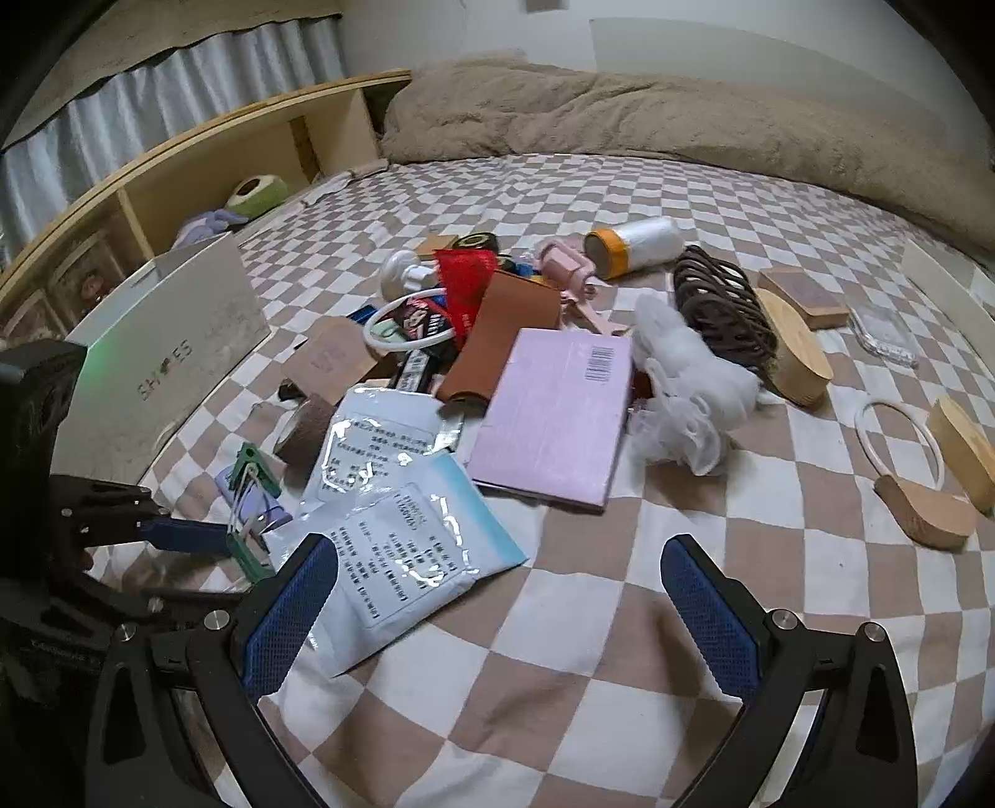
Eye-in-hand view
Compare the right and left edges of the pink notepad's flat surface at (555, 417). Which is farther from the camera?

The left edge

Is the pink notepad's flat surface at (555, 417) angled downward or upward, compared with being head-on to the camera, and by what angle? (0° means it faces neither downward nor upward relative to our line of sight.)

32 degrees upward

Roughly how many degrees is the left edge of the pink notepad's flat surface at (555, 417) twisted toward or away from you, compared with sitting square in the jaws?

15 degrees away from me

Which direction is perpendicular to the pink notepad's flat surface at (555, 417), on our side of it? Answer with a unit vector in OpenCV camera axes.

[-0.26, -0.55, -0.79]

